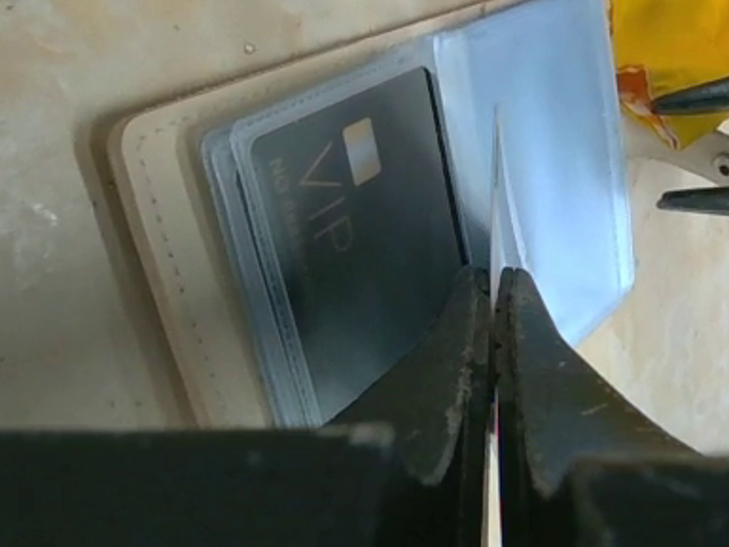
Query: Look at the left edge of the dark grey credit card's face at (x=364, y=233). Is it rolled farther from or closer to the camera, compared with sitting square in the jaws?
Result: Closer.
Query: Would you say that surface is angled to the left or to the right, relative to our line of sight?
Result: Right.
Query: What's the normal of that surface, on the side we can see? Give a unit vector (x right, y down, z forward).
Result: (0.76, 0.09, -0.64)
